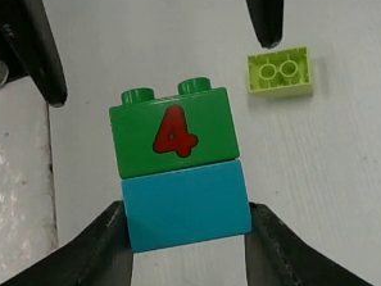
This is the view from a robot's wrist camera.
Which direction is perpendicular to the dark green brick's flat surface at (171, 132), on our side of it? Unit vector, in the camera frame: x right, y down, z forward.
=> x=0.01, y=-0.13, z=-0.99
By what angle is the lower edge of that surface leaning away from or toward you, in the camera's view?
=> 9° toward
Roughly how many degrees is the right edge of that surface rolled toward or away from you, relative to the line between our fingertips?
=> 1° away
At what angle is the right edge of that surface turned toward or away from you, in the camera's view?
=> 2° toward
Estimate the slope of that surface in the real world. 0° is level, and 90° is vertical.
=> 22°
